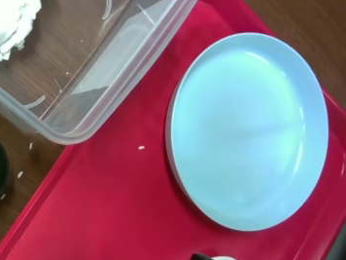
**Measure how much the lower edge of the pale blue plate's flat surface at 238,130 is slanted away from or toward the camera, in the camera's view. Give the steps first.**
Normal (right, down, forward): [0.60, -0.05, -0.80]
Result: 4 degrees toward

